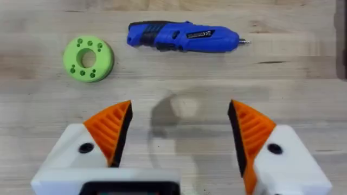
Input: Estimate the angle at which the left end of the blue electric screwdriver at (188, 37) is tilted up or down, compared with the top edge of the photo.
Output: 4° up
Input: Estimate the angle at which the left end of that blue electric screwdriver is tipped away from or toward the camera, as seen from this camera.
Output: 0°
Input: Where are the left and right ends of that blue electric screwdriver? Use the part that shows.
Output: (127, 32) and (250, 42)
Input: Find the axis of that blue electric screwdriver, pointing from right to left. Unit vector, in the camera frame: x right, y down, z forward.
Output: x=-1.00, y=-0.09, z=0.04
